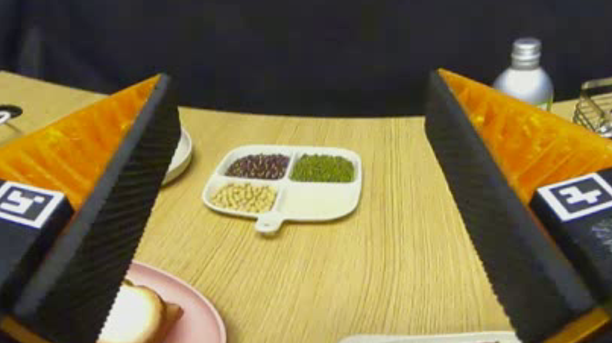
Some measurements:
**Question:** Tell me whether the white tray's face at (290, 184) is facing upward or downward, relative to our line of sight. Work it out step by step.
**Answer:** Normal (right, down, forward): x=-0.06, y=-0.78, z=-0.63
Result: up

